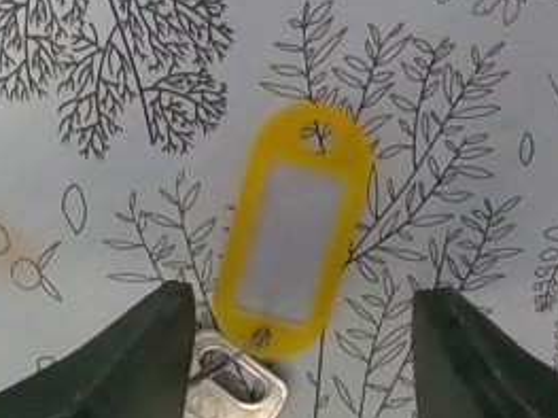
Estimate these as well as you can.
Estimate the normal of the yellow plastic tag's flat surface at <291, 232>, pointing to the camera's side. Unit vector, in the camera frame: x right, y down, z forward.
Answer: [-0.07, 0.24, -0.97]
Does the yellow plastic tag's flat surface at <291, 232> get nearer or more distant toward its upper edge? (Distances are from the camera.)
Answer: Nearer
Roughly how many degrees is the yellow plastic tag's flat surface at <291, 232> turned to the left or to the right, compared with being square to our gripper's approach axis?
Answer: 2 deg left
